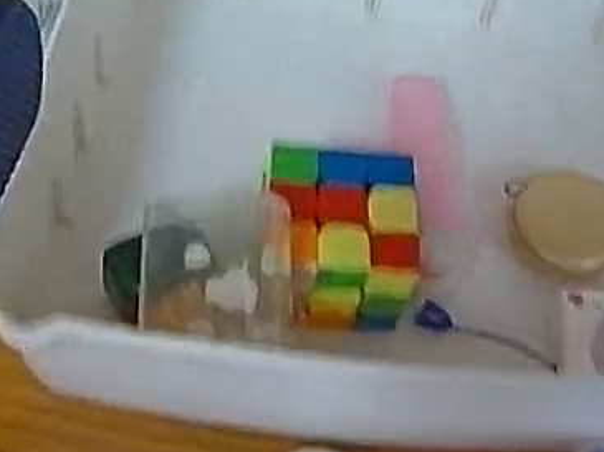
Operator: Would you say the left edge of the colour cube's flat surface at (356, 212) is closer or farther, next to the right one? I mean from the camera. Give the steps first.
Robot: Normal (right, down, forward): [0.15, -0.50, -0.85]
Result: closer
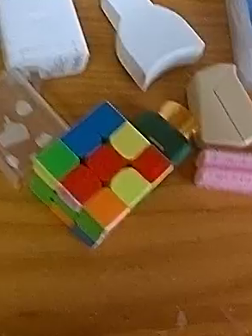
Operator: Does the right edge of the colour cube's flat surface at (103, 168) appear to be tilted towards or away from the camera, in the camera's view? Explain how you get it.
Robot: Normal (right, down, forward): [0.21, -0.33, -0.92]
Result: away from the camera
